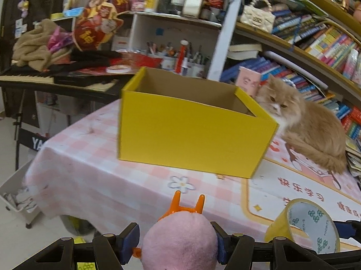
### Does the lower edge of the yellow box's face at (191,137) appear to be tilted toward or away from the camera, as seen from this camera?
Away from the camera

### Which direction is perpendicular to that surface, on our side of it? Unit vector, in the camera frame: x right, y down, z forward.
[0.04, 0.50, -0.87]

